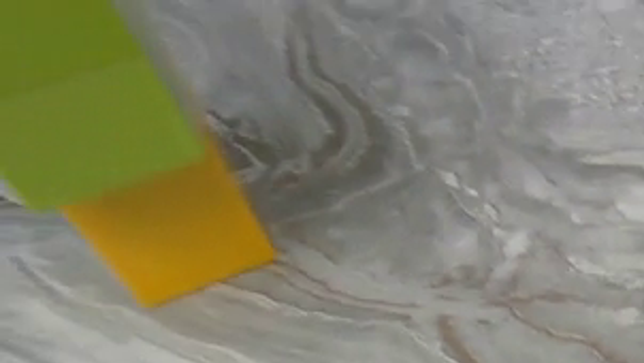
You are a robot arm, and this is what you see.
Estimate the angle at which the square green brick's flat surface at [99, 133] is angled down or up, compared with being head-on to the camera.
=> Down by 32°
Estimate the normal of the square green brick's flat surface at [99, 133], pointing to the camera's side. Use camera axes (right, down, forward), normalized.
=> x=0.24, y=0.55, z=-0.80
